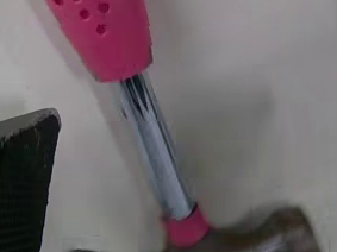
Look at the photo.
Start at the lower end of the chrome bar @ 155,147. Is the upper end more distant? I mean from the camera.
Nope

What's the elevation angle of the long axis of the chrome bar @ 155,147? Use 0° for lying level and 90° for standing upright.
3 degrees

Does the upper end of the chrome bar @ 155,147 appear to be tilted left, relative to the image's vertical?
Yep

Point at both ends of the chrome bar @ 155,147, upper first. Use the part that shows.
129,77 and 181,219

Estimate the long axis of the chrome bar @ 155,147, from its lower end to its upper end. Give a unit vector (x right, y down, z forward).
[-0.30, -0.87, -0.39]

